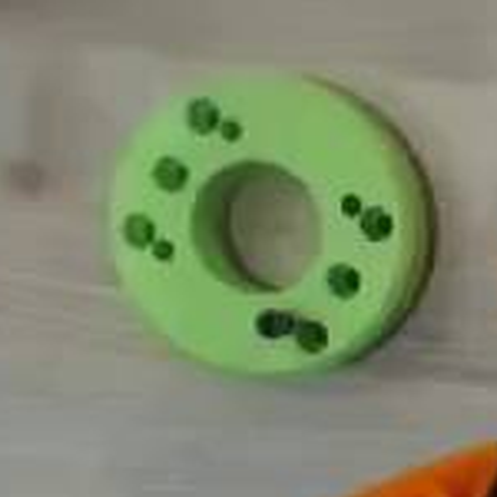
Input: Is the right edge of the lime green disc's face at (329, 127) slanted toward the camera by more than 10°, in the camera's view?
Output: yes
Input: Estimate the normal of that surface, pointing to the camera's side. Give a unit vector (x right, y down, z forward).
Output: [-0.41, -0.01, -0.91]
